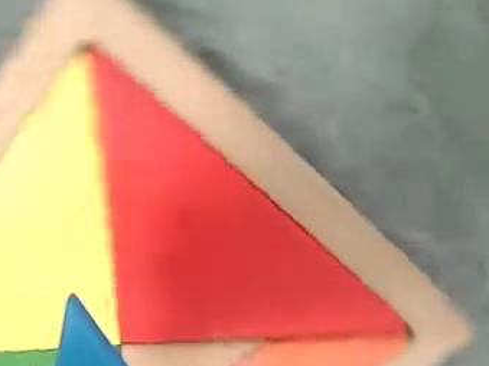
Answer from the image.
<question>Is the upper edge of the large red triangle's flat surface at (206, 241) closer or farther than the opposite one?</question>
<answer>closer</answer>
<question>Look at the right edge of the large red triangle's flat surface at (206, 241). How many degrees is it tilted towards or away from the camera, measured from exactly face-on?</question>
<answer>away by 2 degrees</answer>
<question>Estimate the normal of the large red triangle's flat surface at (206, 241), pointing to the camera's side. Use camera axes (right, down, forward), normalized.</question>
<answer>[0.09, 0.31, -0.95]</answer>
